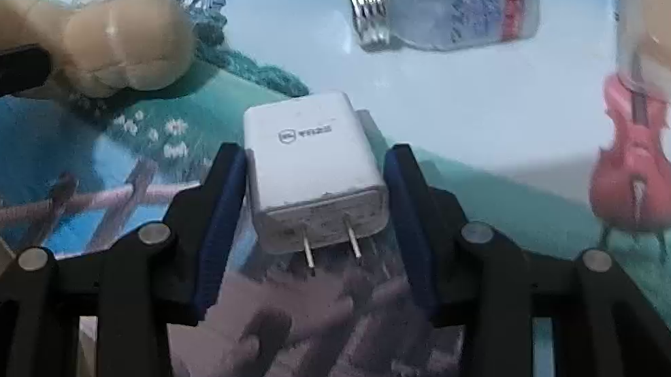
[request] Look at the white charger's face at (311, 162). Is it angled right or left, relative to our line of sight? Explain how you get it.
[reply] Normal (right, down, forward): [-0.09, -0.54, -0.84]
Result: Left.
